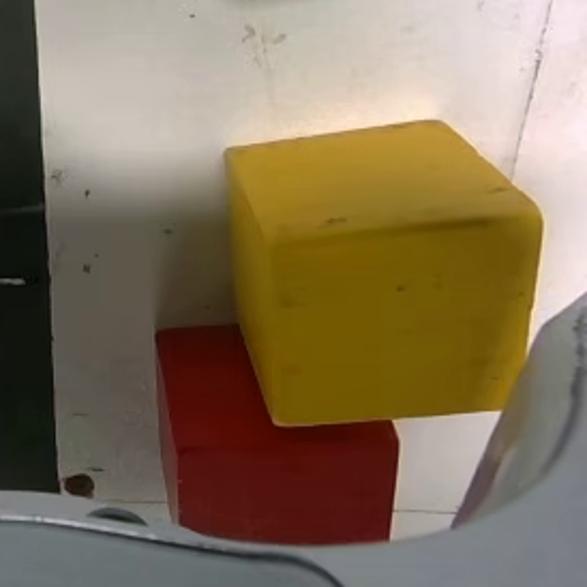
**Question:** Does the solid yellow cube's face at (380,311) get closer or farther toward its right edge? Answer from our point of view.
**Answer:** Farther

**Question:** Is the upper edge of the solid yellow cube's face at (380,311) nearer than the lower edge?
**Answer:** Yes

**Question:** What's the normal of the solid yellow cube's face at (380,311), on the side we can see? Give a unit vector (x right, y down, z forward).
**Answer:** [0.23, 0.51, -0.83]

